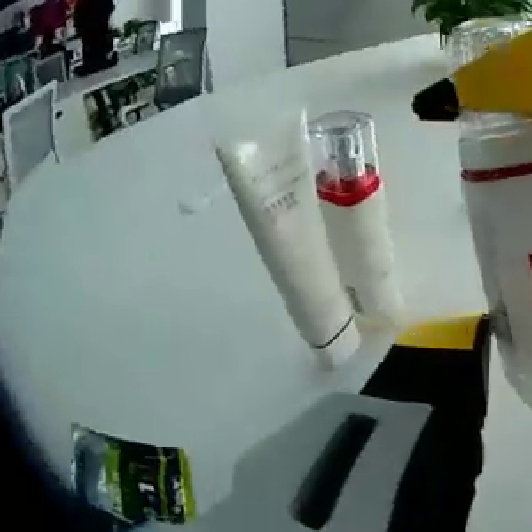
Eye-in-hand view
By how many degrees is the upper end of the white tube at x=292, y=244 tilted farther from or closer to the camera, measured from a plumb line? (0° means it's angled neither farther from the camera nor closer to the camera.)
farther from the camera by 3°

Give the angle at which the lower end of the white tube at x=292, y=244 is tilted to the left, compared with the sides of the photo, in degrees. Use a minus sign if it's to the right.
-20

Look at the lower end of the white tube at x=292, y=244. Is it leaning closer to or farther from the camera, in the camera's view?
farther from the camera

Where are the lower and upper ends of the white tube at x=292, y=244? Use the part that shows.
x=344, y=360 and x=259, y=122

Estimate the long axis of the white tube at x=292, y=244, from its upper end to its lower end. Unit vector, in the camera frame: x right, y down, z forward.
x=0.32, y=0.77, z=0.56

